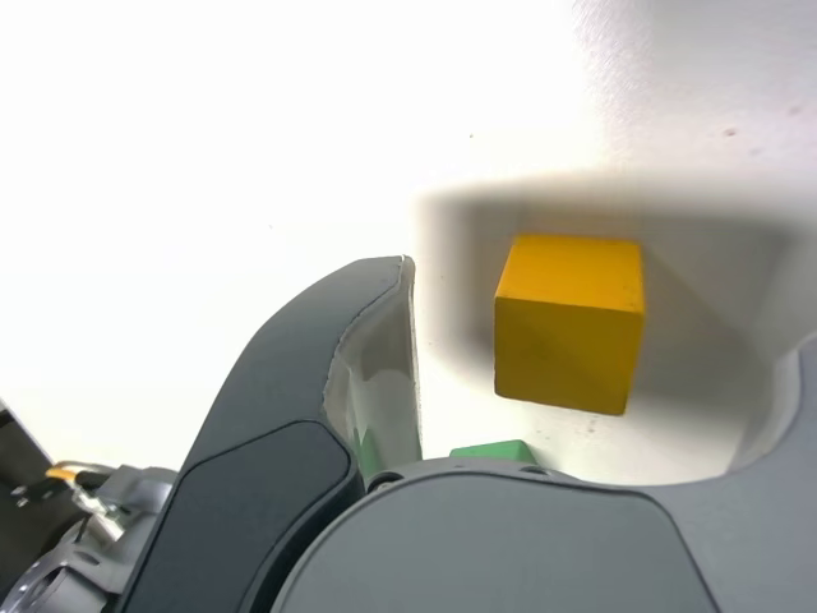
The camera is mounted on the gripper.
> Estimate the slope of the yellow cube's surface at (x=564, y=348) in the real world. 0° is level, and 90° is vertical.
4°.
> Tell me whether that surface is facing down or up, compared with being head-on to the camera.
Down.
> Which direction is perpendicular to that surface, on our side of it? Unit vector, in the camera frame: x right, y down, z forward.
[-0.35, 0.51, -0.78]
